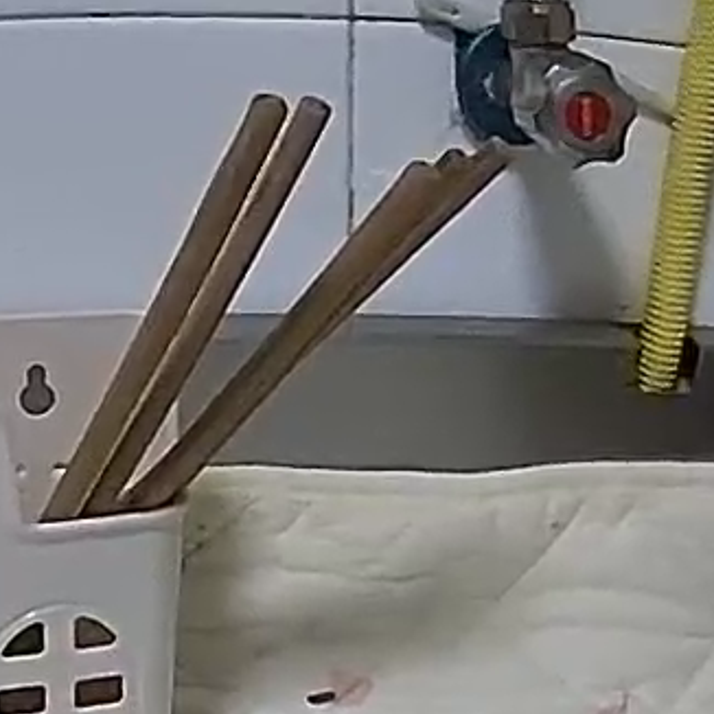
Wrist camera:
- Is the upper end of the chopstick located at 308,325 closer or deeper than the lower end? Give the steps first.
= Ends: upper 484,132; lower 128,518
Axis, lower to upper (right, down, forward): [0.63, -0.64, -0.43]
Result: closer
